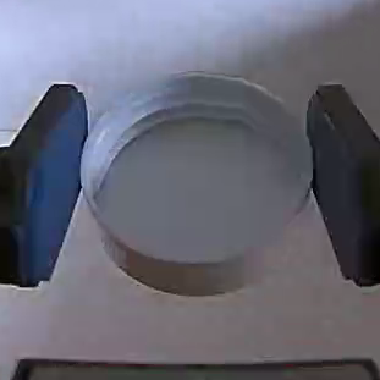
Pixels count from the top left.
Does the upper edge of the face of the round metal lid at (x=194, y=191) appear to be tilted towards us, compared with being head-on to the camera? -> No.
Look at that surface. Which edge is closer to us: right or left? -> Right.
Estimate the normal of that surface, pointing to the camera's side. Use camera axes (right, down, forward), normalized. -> (-0.19, -0.43, -0.88)
